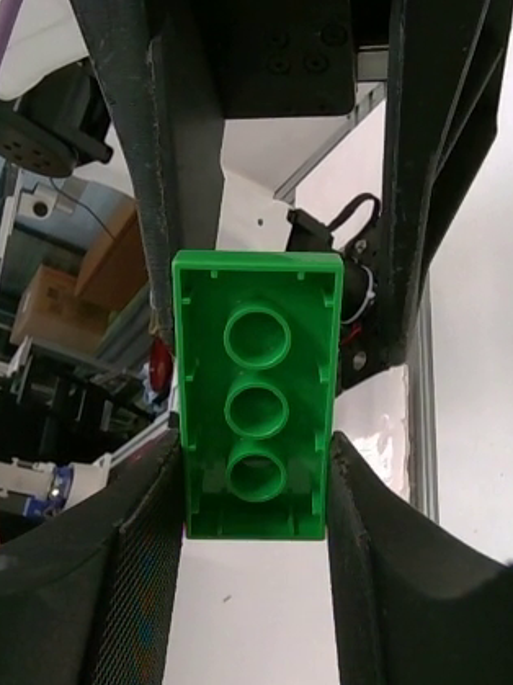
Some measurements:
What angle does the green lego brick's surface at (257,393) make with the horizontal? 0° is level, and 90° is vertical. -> 74 degrees.
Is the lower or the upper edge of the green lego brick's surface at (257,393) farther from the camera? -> Lower.
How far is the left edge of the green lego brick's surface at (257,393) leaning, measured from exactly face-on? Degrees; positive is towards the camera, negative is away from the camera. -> 0
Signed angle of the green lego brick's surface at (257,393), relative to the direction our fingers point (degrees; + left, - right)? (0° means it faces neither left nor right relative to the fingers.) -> -3
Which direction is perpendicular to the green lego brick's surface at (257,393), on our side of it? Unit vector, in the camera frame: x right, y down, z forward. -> [0.00, 0.30, -0.95]
